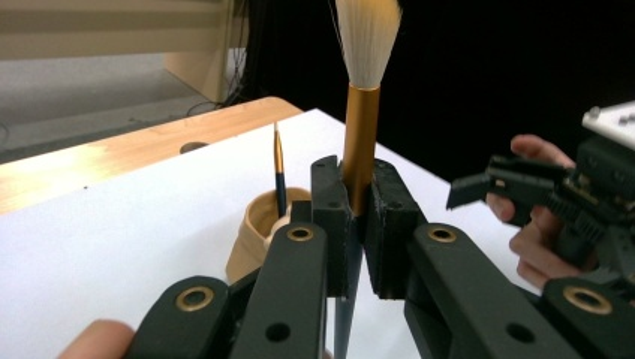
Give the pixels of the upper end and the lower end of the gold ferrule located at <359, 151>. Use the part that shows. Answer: <363, 86> and <355, 214>
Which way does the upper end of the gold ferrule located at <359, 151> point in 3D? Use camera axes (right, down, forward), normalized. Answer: (0.01, -0.94, -0.34)
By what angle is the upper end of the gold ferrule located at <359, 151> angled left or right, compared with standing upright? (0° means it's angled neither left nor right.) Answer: left by 18°
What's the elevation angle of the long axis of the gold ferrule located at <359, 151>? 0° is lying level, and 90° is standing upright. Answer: 68°
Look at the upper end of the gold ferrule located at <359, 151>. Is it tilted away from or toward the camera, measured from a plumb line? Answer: away from the camera
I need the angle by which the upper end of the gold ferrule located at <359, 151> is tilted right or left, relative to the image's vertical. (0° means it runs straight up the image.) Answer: right by 3°
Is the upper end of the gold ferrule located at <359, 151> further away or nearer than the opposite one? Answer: nearer
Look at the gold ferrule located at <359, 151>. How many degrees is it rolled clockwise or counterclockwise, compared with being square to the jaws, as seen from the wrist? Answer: clockwise by 1°
